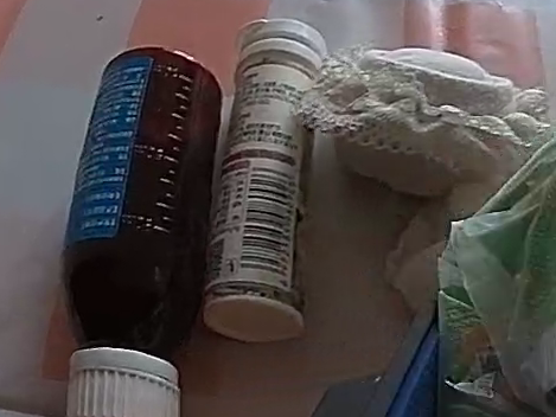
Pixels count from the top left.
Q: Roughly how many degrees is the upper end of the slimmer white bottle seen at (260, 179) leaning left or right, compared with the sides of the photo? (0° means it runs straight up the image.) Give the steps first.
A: Ends: upper (282, 18); lower (250, 341)
Result: Right by 6°
